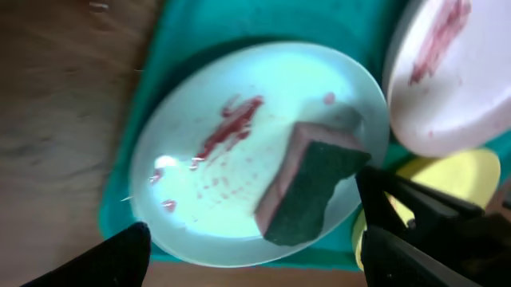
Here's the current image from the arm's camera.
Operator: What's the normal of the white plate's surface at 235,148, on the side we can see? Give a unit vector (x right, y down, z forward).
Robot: x=0.29, y=0.51, z=-0.81
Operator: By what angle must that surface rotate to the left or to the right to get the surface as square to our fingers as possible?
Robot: turn it to the left by 17 deg
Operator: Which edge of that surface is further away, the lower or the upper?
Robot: the lower edge
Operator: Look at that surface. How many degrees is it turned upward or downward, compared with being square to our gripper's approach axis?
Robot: downward by 6 deg
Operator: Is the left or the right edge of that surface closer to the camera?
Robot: the left edge
